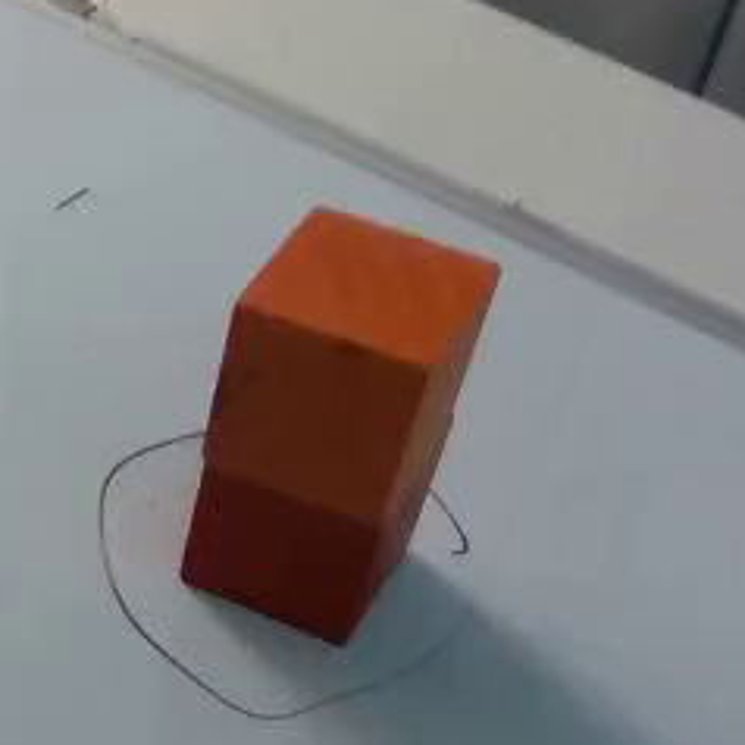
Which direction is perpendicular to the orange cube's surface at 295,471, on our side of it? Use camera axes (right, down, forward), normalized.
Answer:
x=-0.28, y=0.56, z=-0.78
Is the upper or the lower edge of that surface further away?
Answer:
lower
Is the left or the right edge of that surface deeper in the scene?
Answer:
left
